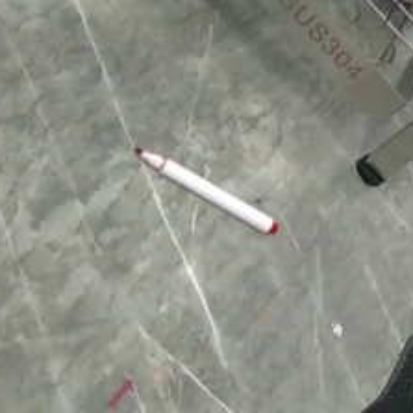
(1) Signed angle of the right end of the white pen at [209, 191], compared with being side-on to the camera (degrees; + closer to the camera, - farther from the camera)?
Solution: -16
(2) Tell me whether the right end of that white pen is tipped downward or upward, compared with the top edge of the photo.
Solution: down
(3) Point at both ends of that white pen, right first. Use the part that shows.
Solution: [277, 230] and [135, 149]
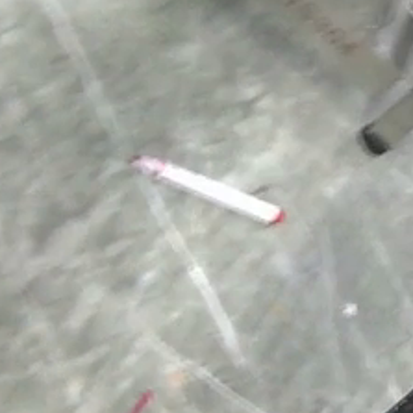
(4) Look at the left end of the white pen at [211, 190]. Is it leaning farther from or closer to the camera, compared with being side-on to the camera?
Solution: closer
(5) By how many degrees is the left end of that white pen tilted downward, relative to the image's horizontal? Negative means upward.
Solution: -23
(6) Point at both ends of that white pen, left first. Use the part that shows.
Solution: [133, 158] and [283, 220]
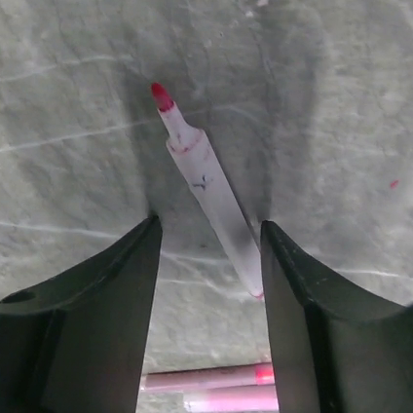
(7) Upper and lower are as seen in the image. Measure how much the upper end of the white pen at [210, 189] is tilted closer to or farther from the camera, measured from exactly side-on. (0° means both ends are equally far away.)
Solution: 46 degrees closer
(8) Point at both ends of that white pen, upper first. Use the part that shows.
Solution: [155, 82] and [266, 295]
